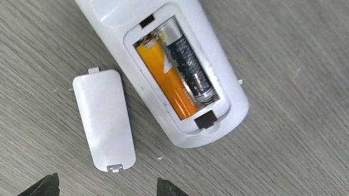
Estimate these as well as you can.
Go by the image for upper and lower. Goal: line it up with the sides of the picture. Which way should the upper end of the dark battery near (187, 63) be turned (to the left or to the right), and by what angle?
Turn it 28 degrees to the right
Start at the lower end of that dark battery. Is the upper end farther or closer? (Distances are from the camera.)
Closer
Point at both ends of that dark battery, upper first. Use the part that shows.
(164, 22) and (208, 103)
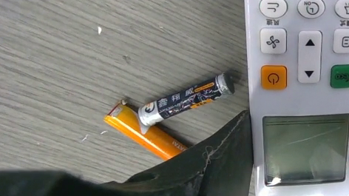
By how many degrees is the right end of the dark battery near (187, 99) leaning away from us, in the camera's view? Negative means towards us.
-27
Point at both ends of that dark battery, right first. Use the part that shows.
(232, 81) and (138, 118)
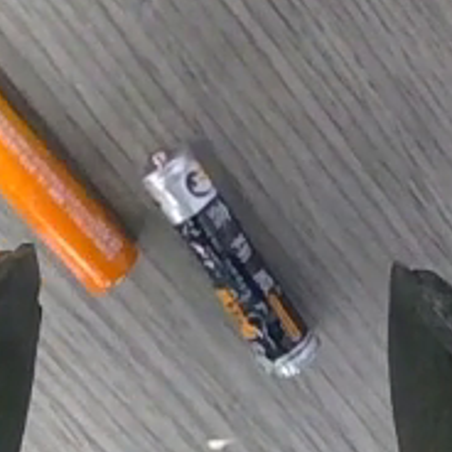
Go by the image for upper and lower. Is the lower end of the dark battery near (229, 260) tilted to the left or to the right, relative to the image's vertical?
To the right
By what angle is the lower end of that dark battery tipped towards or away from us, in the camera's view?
17 degrees away from us
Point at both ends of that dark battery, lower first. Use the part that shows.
(299, 373) and (161, 150)
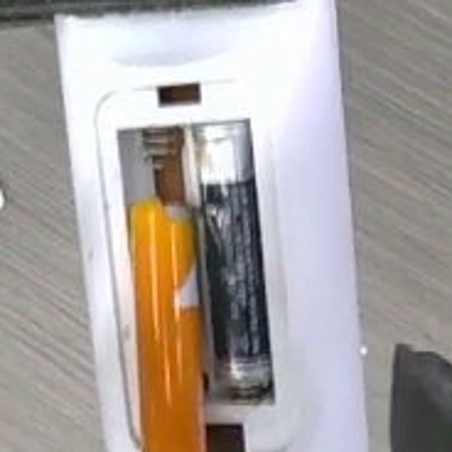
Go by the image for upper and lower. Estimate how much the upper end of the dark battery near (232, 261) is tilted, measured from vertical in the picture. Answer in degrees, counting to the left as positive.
6
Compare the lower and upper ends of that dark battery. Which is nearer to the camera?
The upper end
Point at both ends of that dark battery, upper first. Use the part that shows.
(217, 124) and (247, 400)
